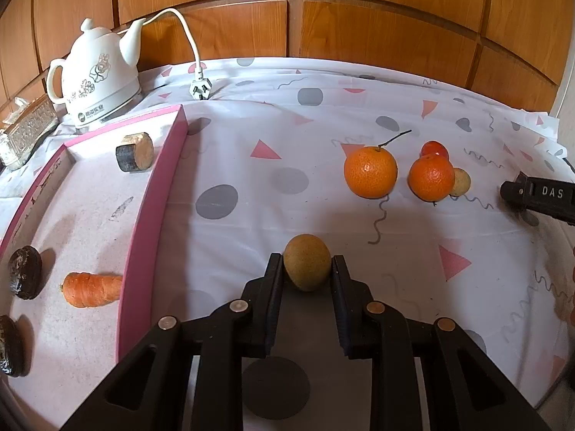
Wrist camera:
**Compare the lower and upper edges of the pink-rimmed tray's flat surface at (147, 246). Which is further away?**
Upper

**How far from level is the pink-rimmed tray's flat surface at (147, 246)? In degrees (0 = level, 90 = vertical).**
89 degrees

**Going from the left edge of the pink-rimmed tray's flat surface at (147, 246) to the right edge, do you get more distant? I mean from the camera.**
Yes

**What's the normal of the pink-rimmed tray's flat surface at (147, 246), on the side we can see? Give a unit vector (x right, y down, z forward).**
(0.98, -0.11, 0.16)

